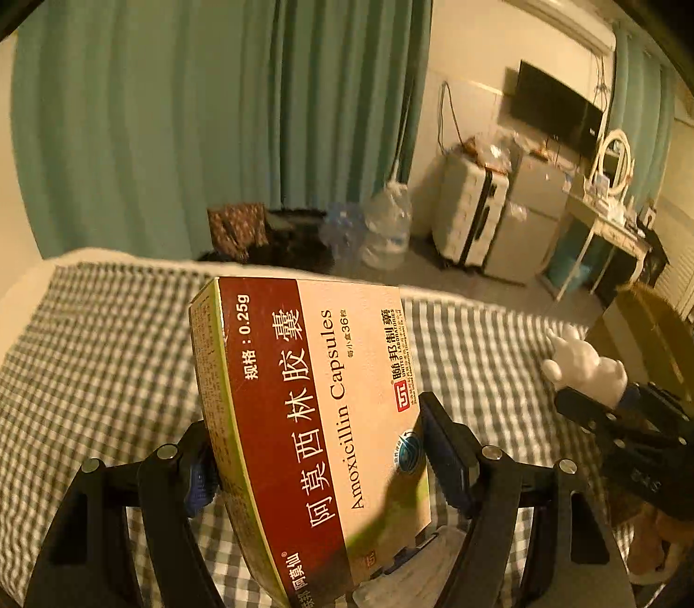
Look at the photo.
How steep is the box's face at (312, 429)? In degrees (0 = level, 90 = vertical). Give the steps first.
Normal (right, down, forward): [0.60, -0.28, -0.75]
Up: [0.12, -0.71, -0.70]
Result: 38°.
